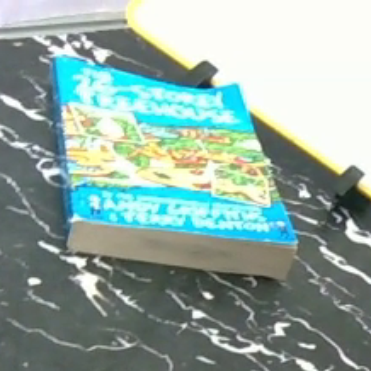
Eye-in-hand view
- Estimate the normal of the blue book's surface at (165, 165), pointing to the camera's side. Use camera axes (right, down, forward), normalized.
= [0.18, -0.84, -0.52]
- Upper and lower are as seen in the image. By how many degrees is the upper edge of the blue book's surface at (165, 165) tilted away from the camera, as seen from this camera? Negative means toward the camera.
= 59
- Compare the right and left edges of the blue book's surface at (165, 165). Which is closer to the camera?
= Left.
